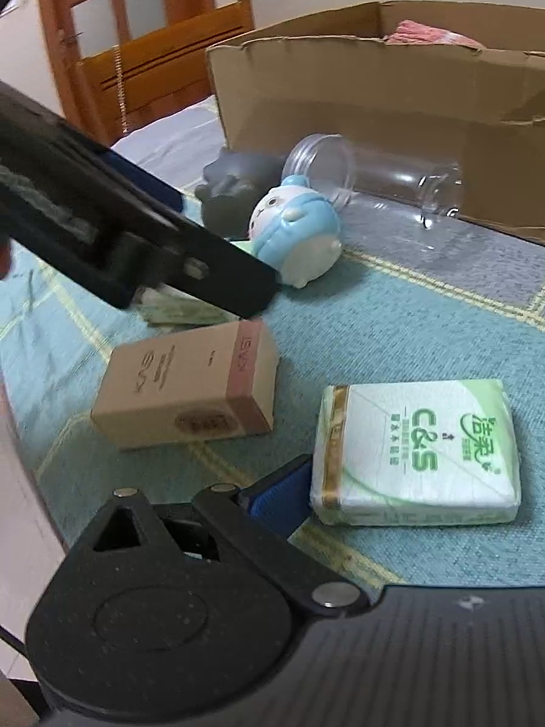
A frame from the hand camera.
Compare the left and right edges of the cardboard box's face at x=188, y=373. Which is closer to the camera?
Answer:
the right edge
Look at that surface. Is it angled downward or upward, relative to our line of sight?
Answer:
upward
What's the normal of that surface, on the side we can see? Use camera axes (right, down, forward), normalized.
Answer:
[-0.33, -0.62, -0.71]
